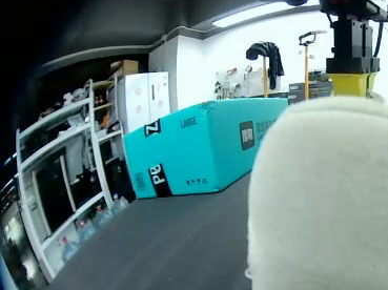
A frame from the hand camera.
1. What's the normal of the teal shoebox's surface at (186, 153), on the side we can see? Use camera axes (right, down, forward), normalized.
x=-0.63, y=0.23, z=-0.75
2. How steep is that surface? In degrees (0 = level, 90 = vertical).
89°.
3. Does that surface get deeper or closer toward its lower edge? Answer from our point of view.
Deeper.
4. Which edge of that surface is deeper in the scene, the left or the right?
Left.
